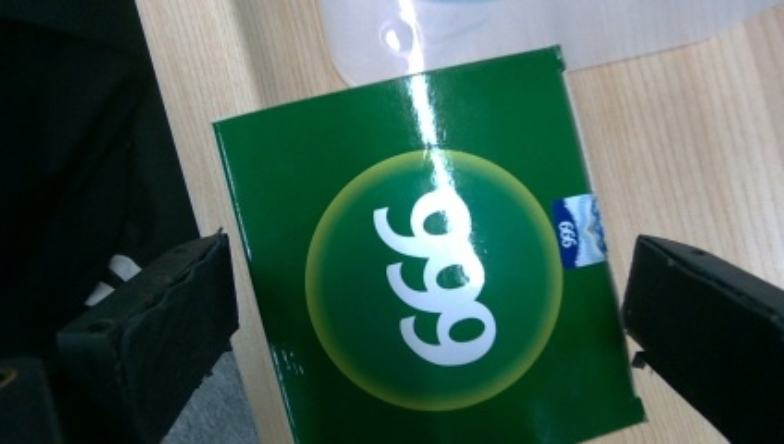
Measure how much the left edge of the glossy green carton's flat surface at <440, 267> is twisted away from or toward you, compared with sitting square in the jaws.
3 degrees toward
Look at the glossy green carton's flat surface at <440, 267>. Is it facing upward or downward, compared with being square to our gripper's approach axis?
up
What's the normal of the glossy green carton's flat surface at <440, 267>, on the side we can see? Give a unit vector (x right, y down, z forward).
(0.06, 0.00, -1.00)
